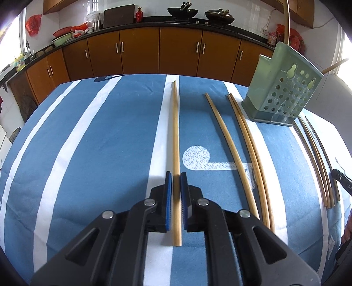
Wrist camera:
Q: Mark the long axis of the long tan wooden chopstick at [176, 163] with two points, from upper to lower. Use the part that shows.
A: [175, 80] and [177, 246]
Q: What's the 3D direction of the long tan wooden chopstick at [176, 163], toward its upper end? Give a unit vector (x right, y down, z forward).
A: (-0.01, -0.75, 0.66)
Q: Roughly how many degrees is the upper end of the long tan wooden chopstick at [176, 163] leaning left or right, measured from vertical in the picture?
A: Left by 1°.
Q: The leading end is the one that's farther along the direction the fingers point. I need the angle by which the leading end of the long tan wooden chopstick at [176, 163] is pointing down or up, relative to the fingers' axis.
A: Up by 34°.
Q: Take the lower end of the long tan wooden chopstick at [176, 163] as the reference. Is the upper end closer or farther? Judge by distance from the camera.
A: Farther.
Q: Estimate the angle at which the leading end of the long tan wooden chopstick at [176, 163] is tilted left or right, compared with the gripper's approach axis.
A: 0°.
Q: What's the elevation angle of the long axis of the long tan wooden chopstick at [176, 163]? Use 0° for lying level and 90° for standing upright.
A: 2°.
